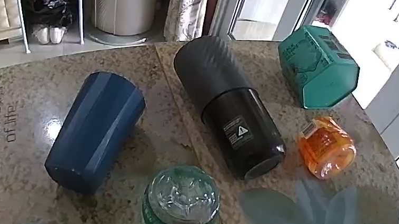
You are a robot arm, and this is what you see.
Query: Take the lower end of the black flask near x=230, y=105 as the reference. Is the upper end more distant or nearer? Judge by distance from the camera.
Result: More distant
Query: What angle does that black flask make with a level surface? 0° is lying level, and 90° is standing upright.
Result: 6°
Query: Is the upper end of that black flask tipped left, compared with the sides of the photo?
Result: Yes
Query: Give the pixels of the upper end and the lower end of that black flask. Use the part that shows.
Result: x=193, y=39 and x=264, y=173
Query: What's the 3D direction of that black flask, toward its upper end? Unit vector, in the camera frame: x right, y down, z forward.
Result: [-0.38, -0.79, 0.49]
